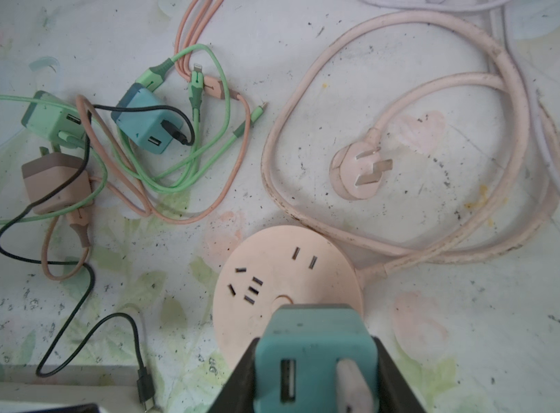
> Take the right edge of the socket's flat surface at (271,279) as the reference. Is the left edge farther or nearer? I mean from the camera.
farther
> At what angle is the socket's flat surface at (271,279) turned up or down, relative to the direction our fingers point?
36° up
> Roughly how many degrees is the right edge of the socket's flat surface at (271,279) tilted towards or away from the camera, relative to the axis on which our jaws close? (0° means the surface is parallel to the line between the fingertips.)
13° towards the camera
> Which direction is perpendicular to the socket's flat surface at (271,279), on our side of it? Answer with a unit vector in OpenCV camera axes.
(-0.36, -0.20, -0.91)
